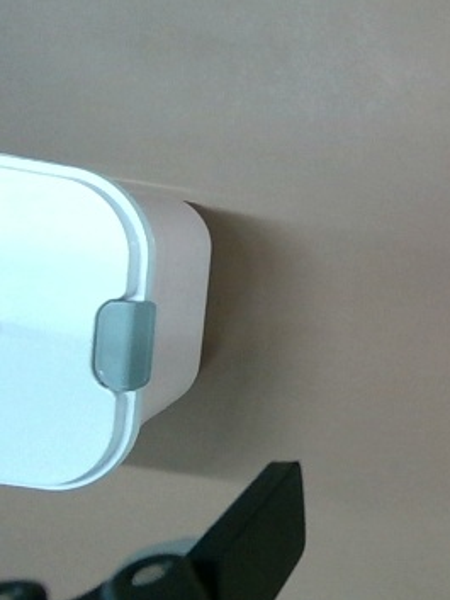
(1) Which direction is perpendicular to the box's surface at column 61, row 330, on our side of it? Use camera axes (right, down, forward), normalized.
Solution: x=-0.43, y=0.15, z=-0.89
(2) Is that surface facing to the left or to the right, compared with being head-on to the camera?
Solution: left
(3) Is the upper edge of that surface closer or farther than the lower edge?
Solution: closer
